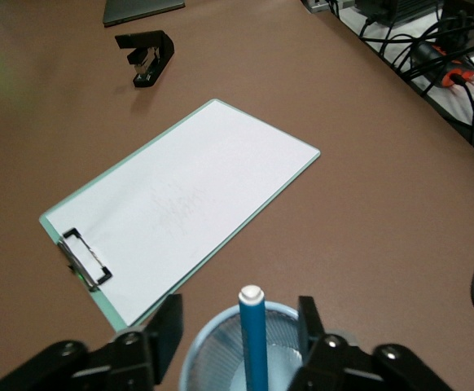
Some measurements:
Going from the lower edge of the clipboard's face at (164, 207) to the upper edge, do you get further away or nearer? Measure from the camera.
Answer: Further away
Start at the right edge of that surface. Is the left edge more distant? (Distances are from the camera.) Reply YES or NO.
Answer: YES
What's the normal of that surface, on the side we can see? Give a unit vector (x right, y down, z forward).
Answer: x=-0.18, y=-0.63, z=-0.75
